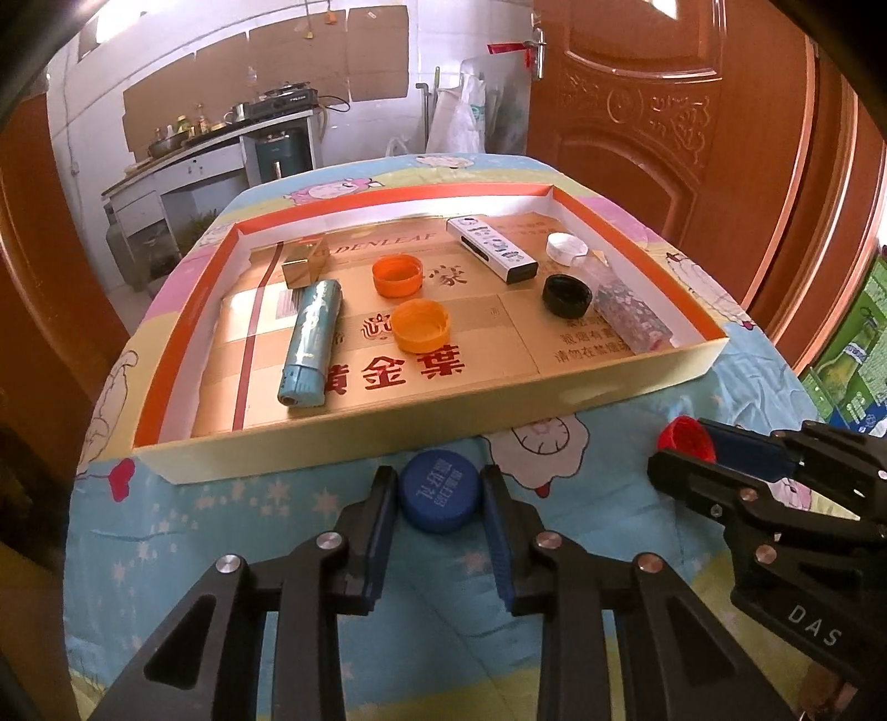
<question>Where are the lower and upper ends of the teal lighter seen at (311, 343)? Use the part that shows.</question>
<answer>(301, 410) and (325, 278)</answer>
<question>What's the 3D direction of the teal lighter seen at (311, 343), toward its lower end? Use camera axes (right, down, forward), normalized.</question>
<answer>x=0.12, y=0.75, z=-0.65</answer>
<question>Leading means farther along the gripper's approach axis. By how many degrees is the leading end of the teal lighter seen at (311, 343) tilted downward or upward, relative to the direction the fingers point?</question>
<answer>Upward by 39 deg</answer>
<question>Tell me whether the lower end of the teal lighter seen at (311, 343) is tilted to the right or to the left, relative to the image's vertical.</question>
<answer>To the left</answer>
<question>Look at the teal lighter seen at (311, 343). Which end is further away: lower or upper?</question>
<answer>The upper end</answer>
